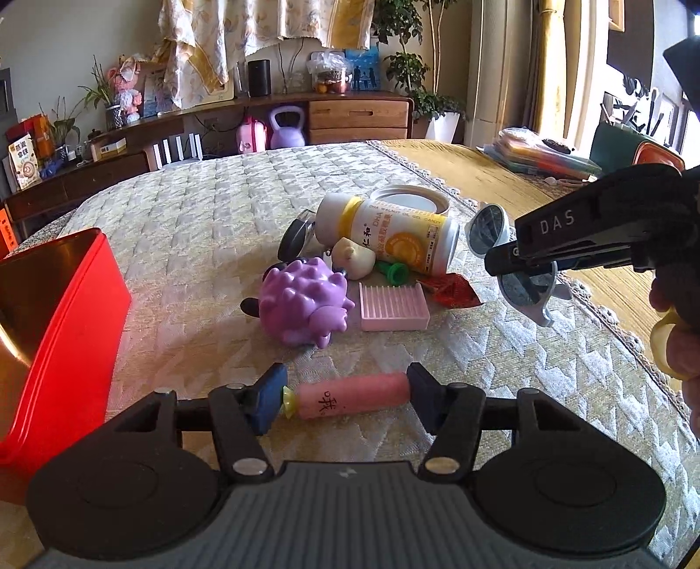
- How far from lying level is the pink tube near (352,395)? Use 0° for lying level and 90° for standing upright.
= 3 degrees
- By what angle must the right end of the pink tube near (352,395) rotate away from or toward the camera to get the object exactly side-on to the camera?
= turn it 2 degrees toward the camera
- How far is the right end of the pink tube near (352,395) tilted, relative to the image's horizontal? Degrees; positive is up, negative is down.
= 8
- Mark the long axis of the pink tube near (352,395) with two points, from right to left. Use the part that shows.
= (409,386) and (295,402)
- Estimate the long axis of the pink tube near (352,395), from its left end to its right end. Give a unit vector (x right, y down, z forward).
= x=0.99, y=-0.12, z=0.08
